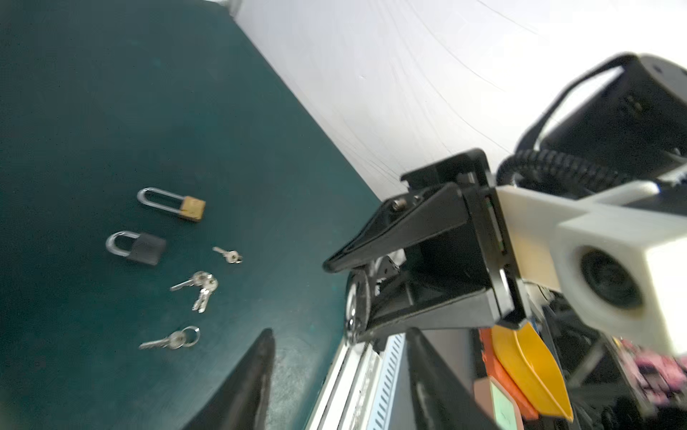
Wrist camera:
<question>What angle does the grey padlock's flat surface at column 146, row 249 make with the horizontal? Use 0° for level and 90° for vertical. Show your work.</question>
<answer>Normal (right, down, forward): x=0.64, y=-0.48, z=-0.60
Up: x=0.65, y=-0.46, z=-0.61
Result: 1 degree</answer>
